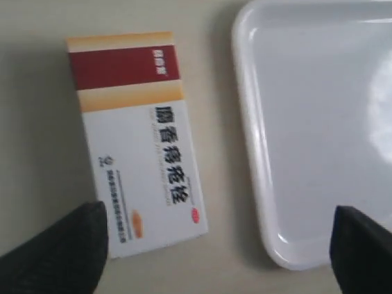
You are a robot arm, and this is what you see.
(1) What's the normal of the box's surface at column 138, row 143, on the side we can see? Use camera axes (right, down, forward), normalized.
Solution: [0.23, 0.03, -0.97]
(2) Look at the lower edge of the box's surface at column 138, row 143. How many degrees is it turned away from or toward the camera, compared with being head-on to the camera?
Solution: away from the camera by 1 degree
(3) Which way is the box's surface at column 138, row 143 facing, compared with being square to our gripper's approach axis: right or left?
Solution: right
